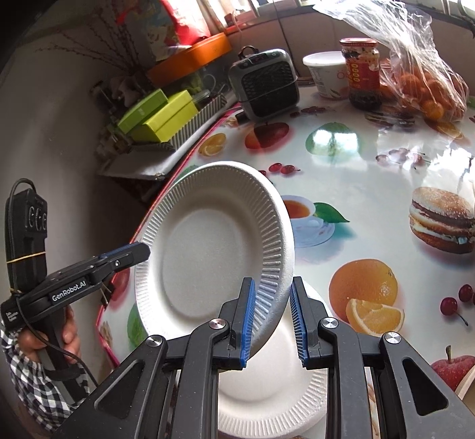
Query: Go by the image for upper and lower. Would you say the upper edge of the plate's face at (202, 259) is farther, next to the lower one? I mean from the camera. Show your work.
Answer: Normal (right, down, forward): [-0.55, -0.35, -0.76]
Result: yep
